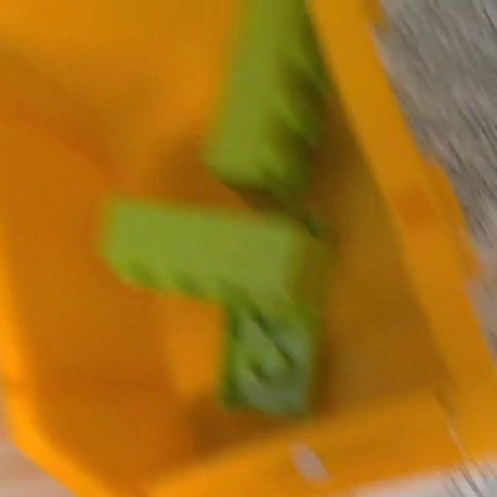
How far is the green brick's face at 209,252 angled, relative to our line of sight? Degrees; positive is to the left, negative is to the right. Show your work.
Normal (right, down, forward): x=-0.42, y=-0.20, z=-0.89
Result: 28
